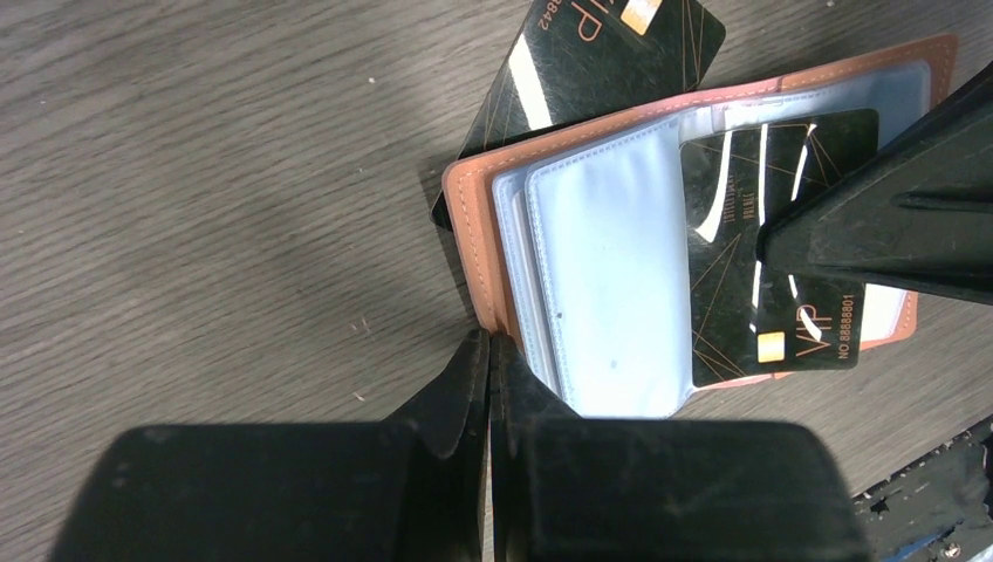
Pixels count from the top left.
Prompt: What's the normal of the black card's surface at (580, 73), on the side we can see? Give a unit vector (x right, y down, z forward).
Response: x=0.28, y=0.30, z=-0.91

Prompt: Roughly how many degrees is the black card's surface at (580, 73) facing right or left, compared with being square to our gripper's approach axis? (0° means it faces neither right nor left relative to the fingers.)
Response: Right by 18 degrees

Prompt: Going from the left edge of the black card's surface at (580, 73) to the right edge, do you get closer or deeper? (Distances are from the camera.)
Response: Deeper

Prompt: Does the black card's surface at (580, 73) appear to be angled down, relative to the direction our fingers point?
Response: No

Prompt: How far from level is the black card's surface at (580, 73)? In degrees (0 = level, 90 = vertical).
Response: 3 degrees

